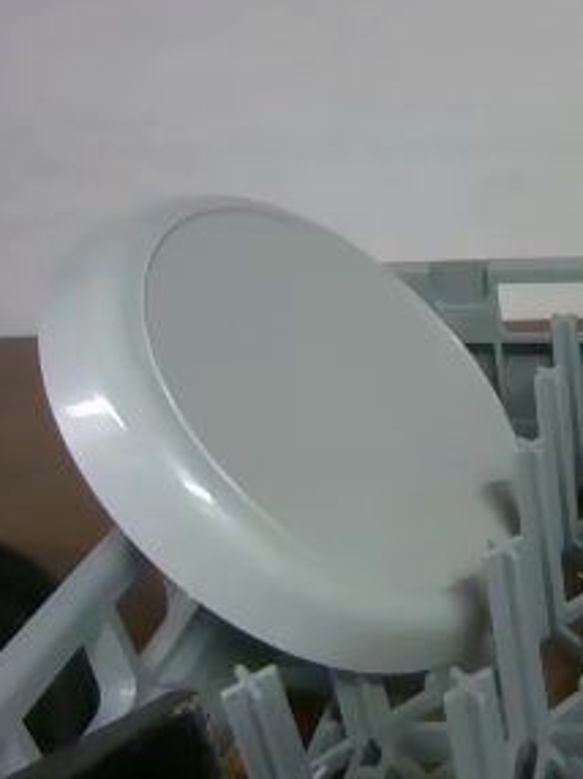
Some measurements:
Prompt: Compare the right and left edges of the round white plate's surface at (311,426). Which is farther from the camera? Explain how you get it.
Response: Normal (right, down, forward): (0.60, -0.53, -0.60)
Result: the right edge

